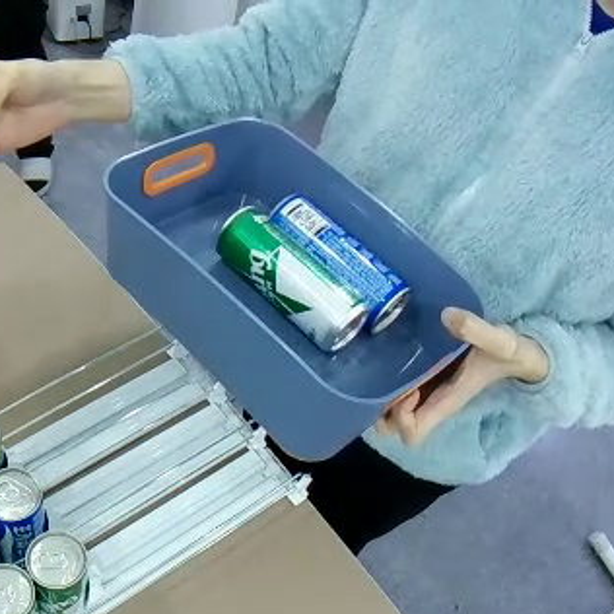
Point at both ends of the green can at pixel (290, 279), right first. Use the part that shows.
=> (354, 336) and (224, 224)
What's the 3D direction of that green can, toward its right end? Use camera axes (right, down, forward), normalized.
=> [0.73, 0.64, -0.24]
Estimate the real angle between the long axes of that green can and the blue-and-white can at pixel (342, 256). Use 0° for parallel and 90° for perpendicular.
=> 1°
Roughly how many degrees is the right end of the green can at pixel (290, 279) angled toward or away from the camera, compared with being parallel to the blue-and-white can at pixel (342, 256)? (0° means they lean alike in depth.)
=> 1° toward the camera
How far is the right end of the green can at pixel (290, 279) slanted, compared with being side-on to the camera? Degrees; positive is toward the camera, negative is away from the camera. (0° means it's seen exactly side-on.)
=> 17
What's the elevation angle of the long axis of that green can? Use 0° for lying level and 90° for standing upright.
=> 2°
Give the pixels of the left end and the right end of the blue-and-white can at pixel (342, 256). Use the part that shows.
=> (280, 204) and (403, 311)
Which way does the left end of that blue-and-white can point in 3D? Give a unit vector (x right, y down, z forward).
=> [-0.72, -0.65, 0.23]
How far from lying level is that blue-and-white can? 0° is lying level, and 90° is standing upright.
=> 3°
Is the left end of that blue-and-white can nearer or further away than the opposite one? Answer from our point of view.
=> Further away
